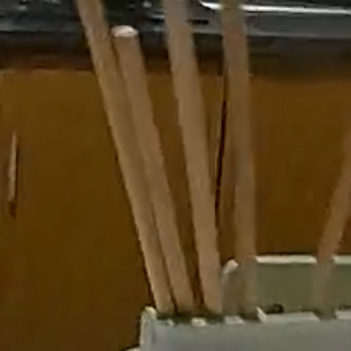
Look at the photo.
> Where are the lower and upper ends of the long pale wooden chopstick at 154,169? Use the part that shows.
185,313 and 120,26
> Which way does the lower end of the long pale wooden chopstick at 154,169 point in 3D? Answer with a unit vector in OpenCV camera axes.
(0.19, 0.88, 0.44)
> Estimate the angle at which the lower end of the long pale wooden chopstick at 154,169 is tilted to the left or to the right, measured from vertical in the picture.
13 degrees right
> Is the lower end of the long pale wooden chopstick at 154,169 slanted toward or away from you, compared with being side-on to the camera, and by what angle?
26 degrees away
